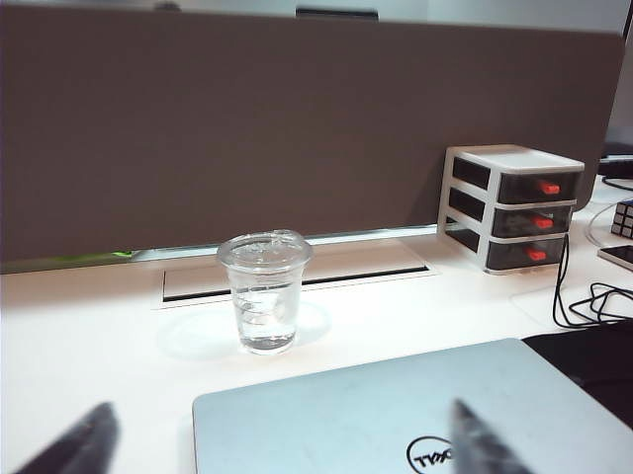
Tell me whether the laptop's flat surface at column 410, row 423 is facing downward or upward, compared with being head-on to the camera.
up
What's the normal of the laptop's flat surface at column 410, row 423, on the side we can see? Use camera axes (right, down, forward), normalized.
(0.02, -0.93, -0.35)
